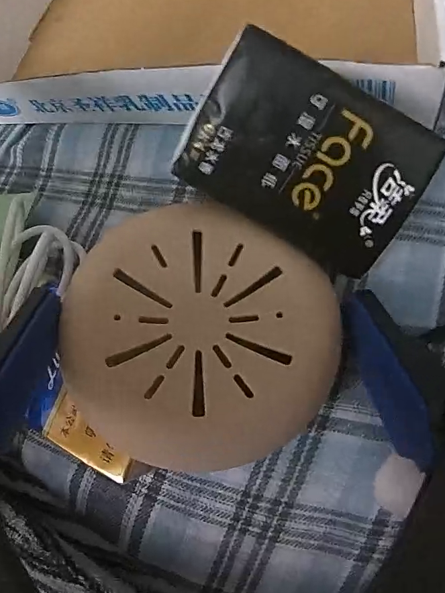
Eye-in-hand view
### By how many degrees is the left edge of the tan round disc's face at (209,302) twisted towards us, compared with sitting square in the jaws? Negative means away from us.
-3

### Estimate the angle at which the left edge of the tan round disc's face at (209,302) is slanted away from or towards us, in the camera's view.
2° away from us

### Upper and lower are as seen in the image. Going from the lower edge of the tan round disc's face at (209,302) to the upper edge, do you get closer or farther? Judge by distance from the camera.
Farther

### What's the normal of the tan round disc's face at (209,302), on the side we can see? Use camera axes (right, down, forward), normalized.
x=0.00, y=-0.39, z=-0.92

